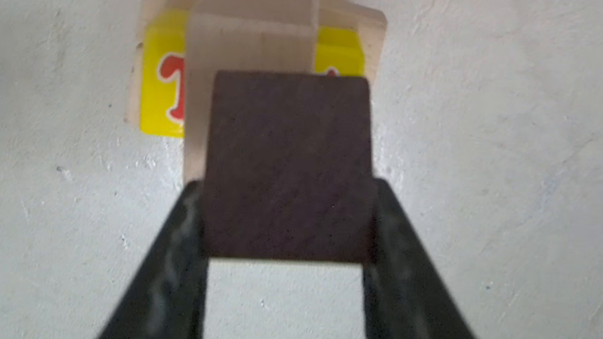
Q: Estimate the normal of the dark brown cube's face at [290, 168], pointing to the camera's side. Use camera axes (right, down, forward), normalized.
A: x=0.01, y=0.05, z=-1.00
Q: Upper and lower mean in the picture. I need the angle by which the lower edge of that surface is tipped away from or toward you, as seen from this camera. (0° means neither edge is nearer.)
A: 3 degrees away
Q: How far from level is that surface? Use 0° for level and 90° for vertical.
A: 28 degrees
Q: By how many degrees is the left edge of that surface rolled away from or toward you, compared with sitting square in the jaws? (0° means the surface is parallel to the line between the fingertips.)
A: 2 degrees away
